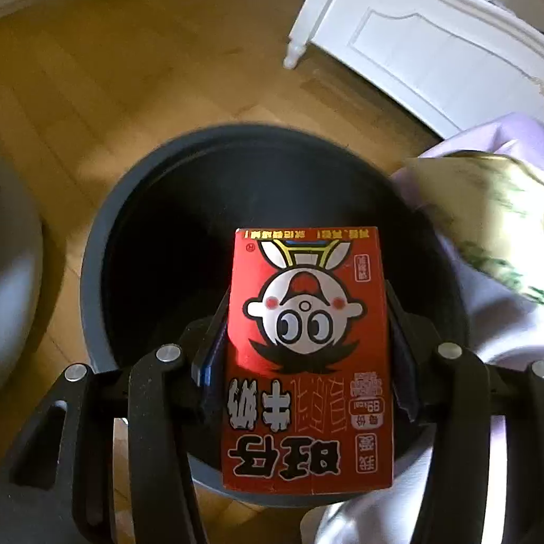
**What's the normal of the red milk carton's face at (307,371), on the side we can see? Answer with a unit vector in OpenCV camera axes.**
[-0.10, -0.32, -0.94]

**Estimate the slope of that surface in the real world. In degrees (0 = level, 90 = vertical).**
24°

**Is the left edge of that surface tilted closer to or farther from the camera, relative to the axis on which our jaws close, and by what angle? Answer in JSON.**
{"direction": "farther", "degrees": 1}

